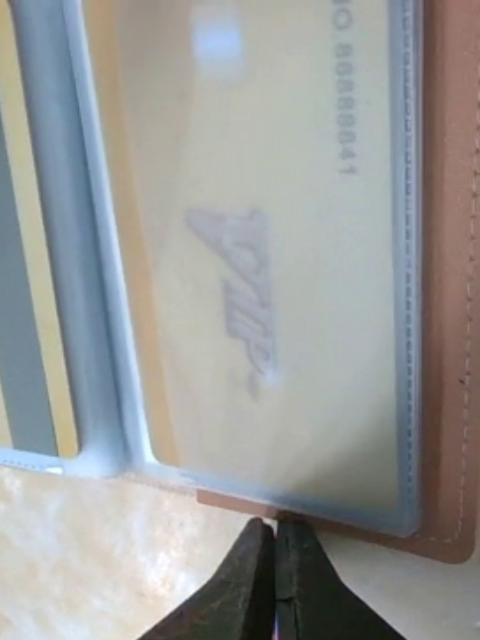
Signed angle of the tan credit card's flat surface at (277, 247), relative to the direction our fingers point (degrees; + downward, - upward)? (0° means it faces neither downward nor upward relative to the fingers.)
-26
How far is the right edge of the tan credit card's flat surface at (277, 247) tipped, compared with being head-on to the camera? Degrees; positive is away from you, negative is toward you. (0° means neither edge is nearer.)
-30
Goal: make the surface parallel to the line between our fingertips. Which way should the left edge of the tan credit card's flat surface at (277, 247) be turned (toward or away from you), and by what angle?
Turn it 29° toward me
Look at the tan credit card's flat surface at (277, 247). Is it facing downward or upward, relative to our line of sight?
Down
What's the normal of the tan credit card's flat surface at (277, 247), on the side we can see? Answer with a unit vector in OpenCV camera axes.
[-0.54, 0.23, -0.81]
